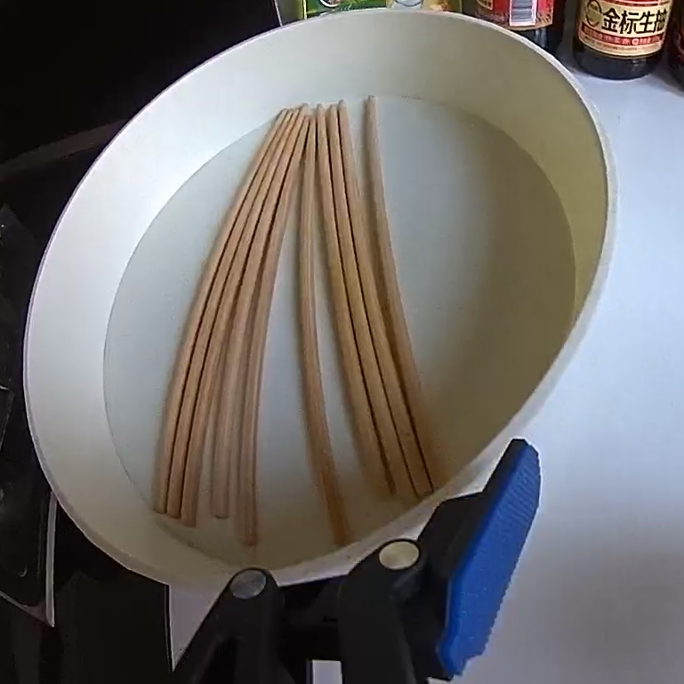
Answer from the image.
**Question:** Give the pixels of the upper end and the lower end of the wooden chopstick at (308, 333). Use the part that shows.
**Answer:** (314, 118) and (339, 546)

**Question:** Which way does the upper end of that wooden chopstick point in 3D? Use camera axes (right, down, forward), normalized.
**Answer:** [-0.08, -0.87, 0.49]

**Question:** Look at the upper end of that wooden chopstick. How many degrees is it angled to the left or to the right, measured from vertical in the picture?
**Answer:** To the left by 3°

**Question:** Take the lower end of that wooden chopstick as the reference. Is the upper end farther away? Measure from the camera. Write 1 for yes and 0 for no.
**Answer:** 1

